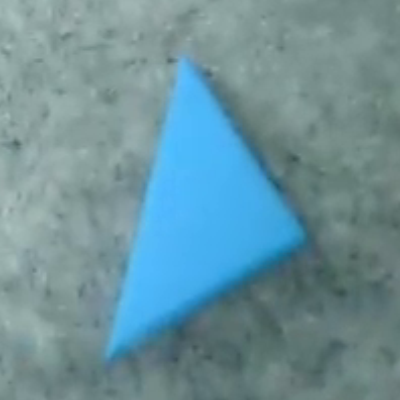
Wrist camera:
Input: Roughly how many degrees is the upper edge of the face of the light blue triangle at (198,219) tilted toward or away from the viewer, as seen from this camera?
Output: Away from the viewer by 23°.
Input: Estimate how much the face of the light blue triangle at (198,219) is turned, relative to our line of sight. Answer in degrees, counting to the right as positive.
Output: 2
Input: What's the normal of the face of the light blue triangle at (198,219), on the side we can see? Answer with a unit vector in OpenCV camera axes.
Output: x=0.03, y=-0.41, z=-0.91
